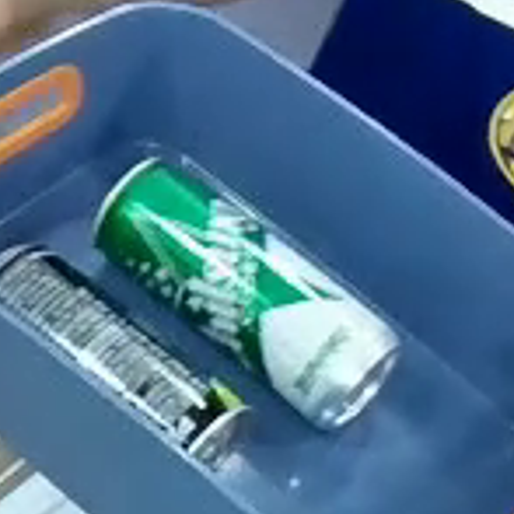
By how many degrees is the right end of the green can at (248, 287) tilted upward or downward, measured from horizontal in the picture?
39 degrees down
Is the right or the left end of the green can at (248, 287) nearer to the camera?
Right
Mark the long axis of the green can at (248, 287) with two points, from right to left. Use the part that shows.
(376, 393) and (117, 185)
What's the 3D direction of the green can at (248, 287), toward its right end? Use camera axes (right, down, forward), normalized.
(0.73, 0.59, -0.34)
